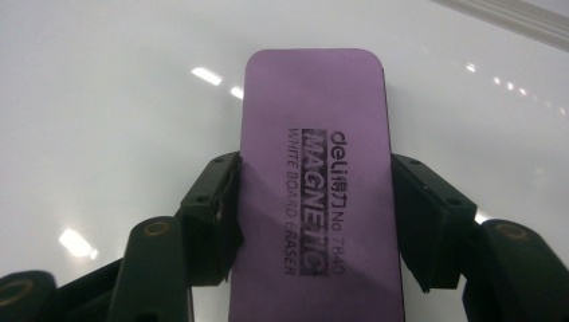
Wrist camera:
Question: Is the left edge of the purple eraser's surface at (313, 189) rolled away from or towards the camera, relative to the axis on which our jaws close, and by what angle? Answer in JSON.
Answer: {"direction": "away", "degrees": 3}

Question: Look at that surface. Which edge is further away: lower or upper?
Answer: The upper edge

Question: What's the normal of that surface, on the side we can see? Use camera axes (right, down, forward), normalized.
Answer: x=-0.05, y=-0.24, z=-0.97

